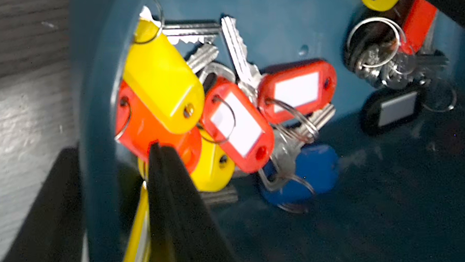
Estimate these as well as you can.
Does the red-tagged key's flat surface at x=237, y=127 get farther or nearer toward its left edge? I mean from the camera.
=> nearer
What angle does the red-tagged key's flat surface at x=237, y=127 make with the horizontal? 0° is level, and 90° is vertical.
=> 4°
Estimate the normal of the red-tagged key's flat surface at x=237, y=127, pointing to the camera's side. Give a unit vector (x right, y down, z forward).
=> x=0.59, y=0.42, z=-0.68
